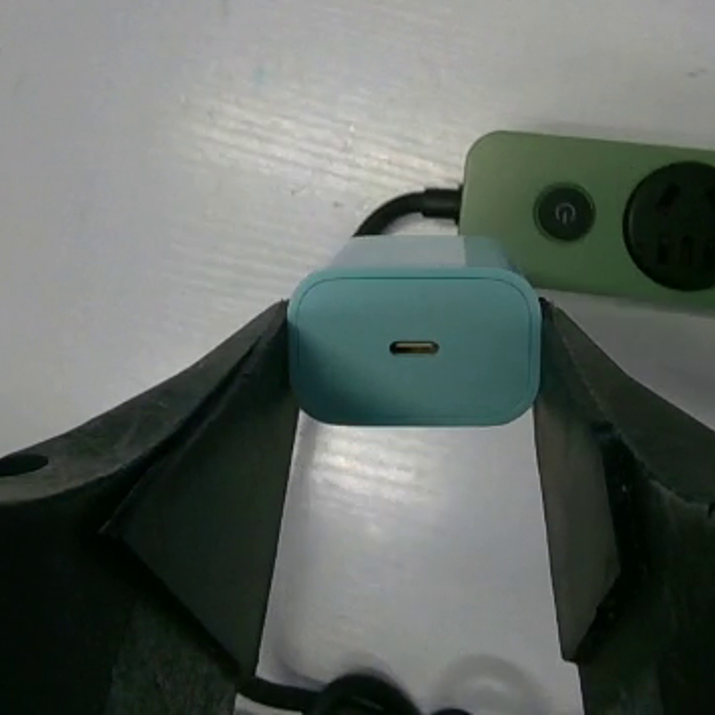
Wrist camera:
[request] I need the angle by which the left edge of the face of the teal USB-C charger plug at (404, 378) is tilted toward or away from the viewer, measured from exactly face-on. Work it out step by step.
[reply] Normal (right, down, forward): [-0.14, 0.28, -0.95]
Result: Away by 5°
